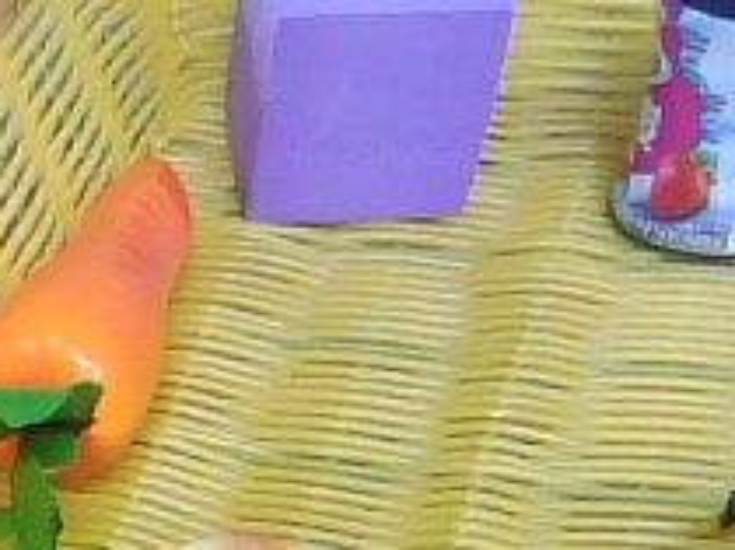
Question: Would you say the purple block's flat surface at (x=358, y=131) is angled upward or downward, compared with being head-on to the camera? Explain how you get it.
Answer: Normal (right, down, forward): (0.13, 0.62, -0.77)
Result: Down

